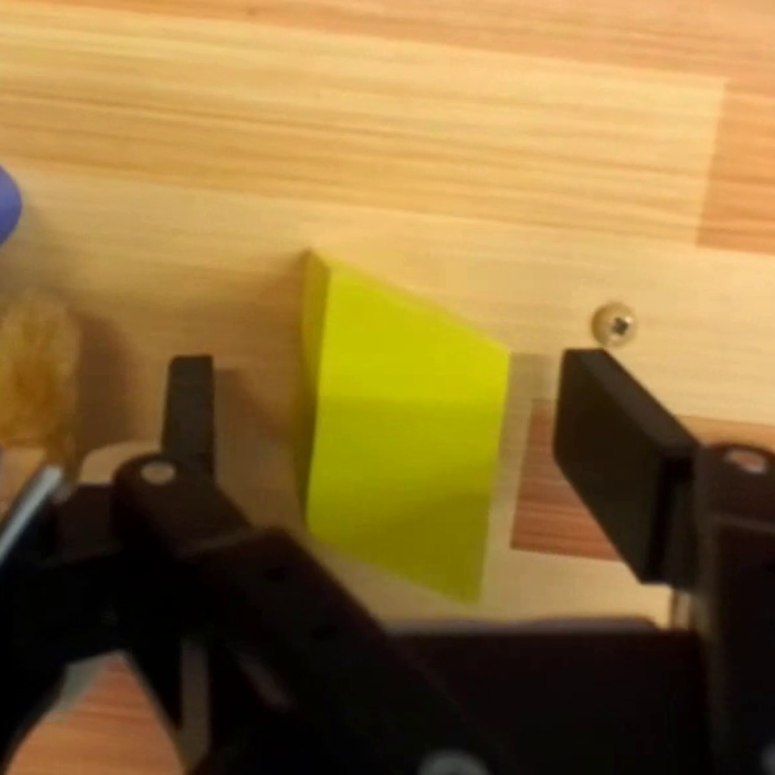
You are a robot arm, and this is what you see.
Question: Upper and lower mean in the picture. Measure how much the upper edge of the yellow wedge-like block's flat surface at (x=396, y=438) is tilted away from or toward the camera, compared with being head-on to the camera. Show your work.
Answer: Normal (right, down, forward): [0.11, 0.18, -0.98]
Result: toward by 14°

